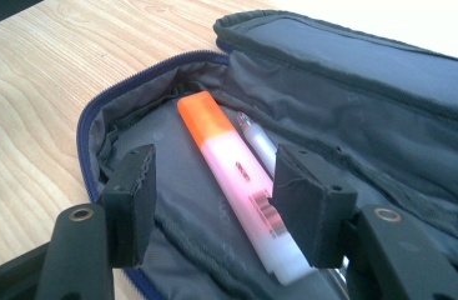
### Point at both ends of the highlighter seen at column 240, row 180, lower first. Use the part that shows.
column 296, row 280 and column 190, row 92

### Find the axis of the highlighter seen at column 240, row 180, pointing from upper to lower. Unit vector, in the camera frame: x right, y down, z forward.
x=0.43, y=0.75, z=-0.51

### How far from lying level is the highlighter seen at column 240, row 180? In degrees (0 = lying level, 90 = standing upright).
2°

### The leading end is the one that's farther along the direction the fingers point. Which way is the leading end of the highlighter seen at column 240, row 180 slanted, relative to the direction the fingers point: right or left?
Left

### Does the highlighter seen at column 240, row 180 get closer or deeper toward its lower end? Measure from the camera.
Closer

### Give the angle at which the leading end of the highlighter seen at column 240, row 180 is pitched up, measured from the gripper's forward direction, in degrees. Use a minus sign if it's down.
35

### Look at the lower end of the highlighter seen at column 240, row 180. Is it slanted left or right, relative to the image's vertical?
Right

